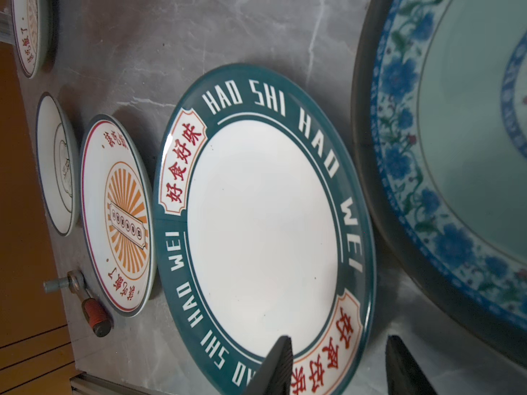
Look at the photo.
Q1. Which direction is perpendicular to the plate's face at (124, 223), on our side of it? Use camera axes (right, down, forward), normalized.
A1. (-0.74, 0.05, -0.67)

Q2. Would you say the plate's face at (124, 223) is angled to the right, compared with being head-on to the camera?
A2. no

